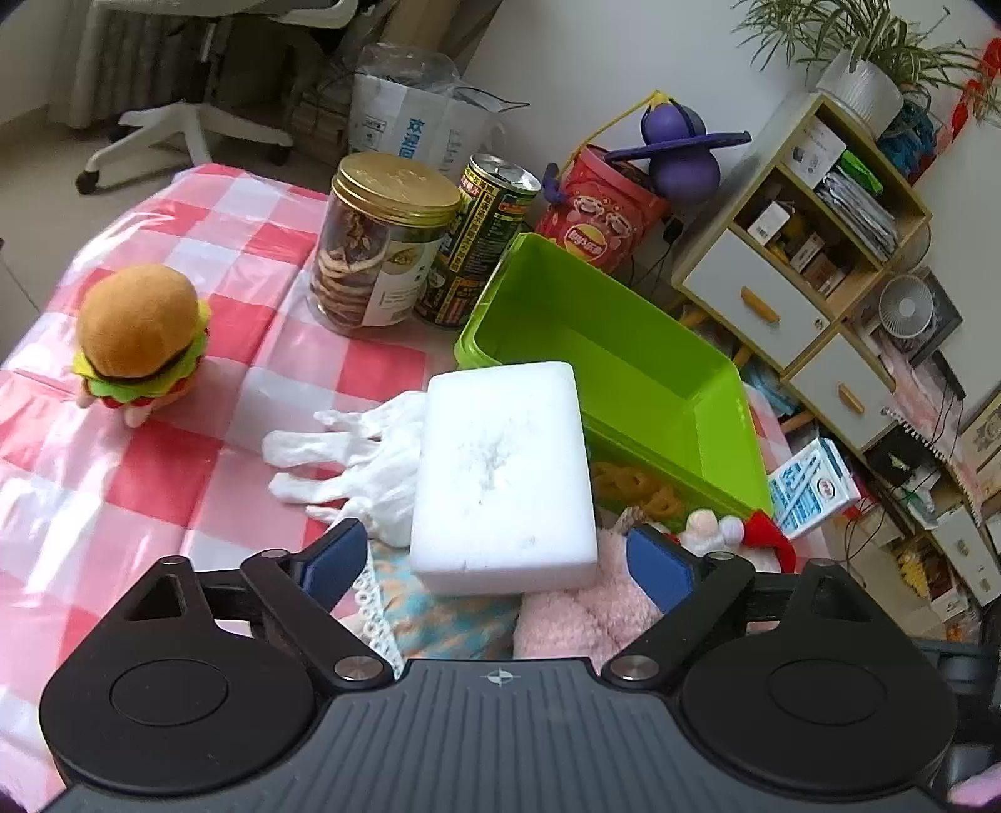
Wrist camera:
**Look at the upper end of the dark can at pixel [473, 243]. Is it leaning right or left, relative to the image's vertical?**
Right

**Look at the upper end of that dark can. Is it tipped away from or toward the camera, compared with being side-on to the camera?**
Toward

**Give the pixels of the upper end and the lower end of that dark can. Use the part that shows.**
[512, 163] and [436, 324]

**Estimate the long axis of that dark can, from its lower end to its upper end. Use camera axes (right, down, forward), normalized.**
[0.41, -0.64, -0.65]

